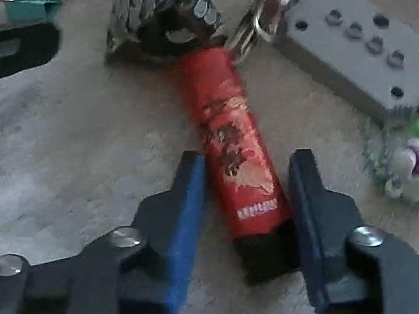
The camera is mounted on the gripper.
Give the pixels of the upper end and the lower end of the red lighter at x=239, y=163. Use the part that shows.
x=198, y=49 and x=283, y=274

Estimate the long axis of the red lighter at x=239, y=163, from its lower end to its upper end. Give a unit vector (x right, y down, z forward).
(-0.30, -0.90, 0.33)

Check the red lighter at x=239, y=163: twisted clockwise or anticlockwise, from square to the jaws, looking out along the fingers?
Anticlockwise

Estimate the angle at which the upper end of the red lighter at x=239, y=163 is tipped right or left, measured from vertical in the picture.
Left by 21°

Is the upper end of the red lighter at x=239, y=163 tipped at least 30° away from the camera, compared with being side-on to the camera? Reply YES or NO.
NO

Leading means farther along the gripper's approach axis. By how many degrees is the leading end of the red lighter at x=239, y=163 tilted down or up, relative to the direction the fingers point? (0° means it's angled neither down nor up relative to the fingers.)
Up by 43°

